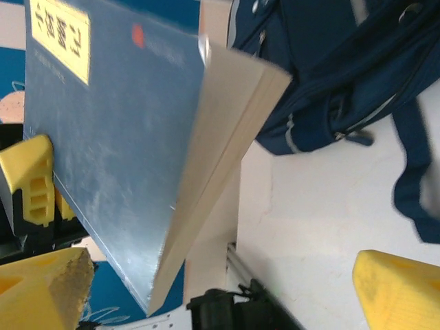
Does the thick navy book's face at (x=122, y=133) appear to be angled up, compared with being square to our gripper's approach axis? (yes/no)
Yes

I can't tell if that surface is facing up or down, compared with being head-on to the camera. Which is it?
Down

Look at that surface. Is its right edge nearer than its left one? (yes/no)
Yes

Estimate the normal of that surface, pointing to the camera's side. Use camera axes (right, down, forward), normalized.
x=-0.66, y=0.16, z=-0.73

